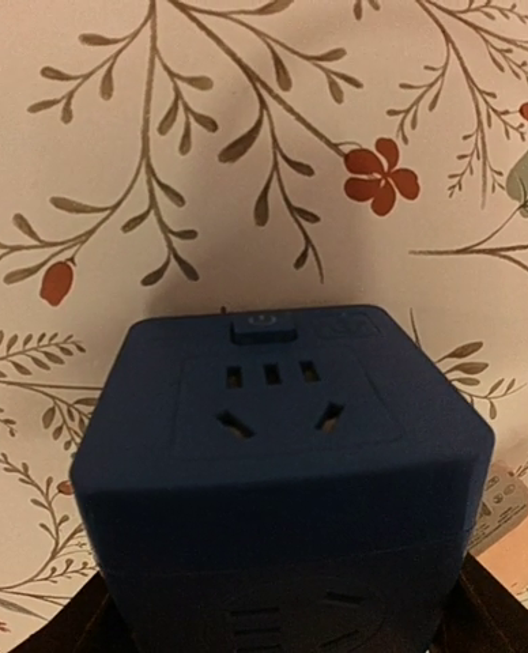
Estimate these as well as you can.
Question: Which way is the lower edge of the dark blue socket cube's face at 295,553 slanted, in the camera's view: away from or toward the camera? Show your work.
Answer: Normal (right, down, forward): (0.07, 0.36, -0.93)
Result: Away from the camera.

